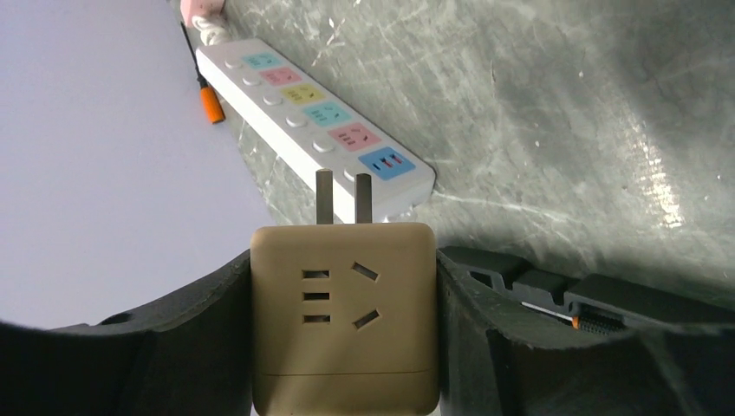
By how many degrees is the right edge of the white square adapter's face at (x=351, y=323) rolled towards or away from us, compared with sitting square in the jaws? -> 1 deg towards us
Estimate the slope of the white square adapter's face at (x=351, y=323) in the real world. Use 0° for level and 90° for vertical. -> 63 deg
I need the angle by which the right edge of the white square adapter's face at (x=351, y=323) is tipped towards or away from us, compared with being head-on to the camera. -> 3 deg towards us
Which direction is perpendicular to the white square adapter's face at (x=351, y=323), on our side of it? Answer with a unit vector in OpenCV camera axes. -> x=-0.01, y=-0.08, z=-1.00
